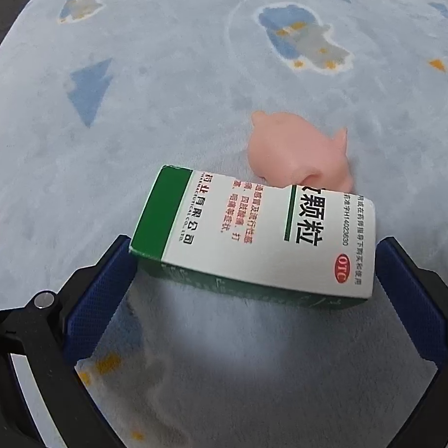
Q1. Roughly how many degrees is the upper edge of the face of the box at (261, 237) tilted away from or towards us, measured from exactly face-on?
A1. 20° away from us.

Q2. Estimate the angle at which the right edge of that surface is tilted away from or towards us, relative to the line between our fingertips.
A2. 3° away from us.

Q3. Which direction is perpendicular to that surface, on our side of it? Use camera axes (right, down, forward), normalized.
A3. (-0.03, -0.39, -0.92)

